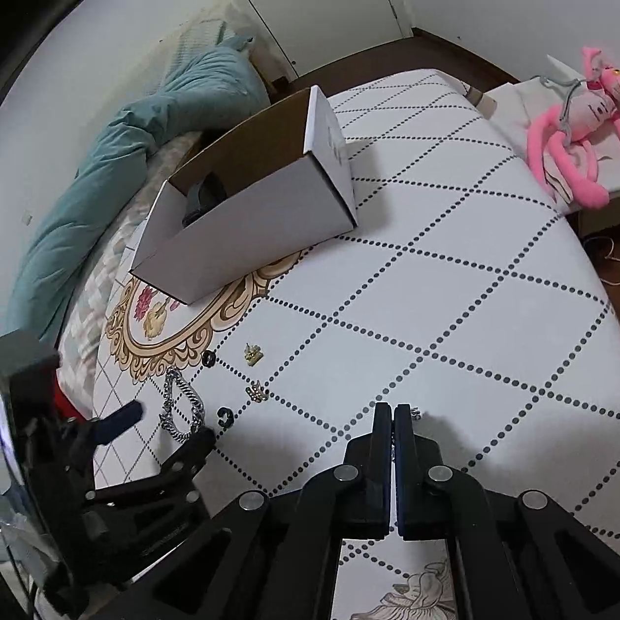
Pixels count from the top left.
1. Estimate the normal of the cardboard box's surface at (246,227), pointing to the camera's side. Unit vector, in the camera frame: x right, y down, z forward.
(0.07, 0.88, -0.47)
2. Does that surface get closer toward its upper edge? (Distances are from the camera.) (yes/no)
yes
